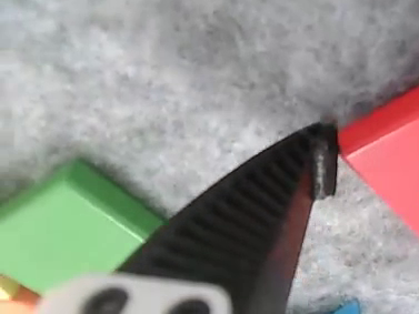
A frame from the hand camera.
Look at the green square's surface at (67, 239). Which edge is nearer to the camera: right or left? Right.
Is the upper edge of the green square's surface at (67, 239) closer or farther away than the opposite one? Closer.
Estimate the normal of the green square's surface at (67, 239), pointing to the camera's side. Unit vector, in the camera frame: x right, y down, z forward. (-0.15, 0.68, -0.72)
